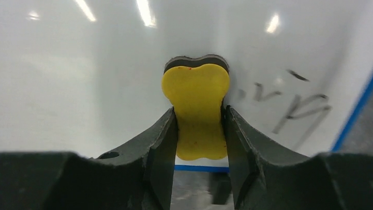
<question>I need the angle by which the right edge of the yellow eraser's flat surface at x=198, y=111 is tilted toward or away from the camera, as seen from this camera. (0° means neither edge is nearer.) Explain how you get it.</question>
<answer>Normal (right, down, forward): [-0.05, 0.57, -0.82]
Result: 0°.</answer>
